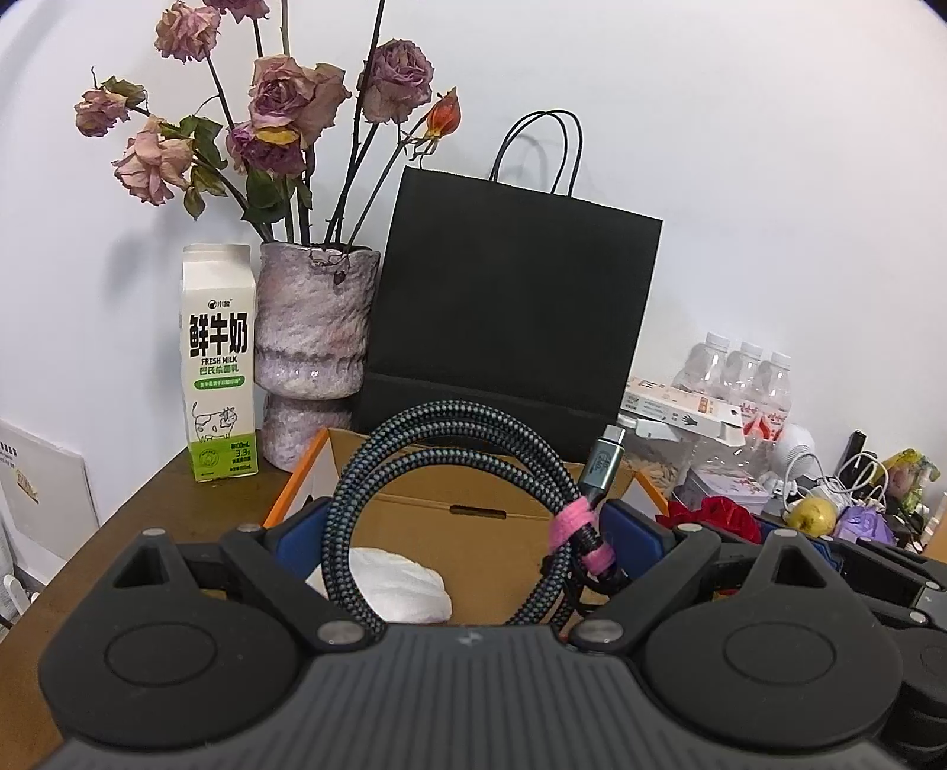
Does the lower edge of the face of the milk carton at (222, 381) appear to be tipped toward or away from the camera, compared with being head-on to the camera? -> Away
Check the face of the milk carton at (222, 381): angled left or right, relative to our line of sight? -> Right
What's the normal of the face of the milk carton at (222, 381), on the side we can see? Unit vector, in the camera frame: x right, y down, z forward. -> [0.63, 0.32, -0.71]
